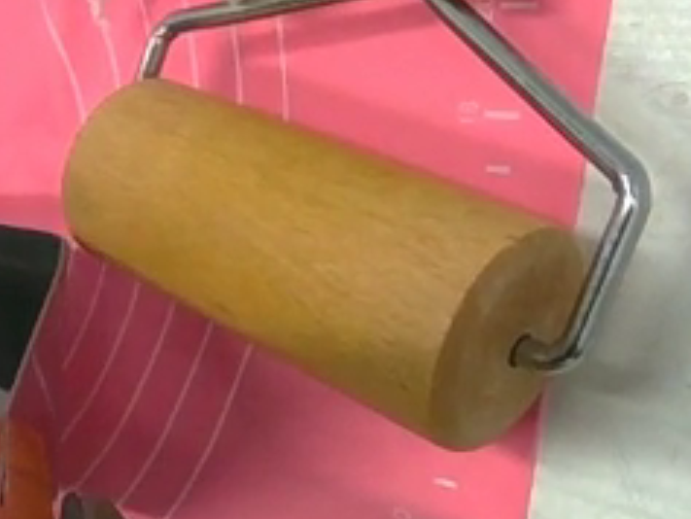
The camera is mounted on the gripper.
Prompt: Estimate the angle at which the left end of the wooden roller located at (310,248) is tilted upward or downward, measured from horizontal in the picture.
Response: 27° up

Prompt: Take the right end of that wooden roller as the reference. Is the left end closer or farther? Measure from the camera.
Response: farther

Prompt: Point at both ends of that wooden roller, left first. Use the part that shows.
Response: (82,134) and (550,369)

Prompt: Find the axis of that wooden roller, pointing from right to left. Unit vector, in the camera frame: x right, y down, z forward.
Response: [-0.76, -0.39, 0.52]

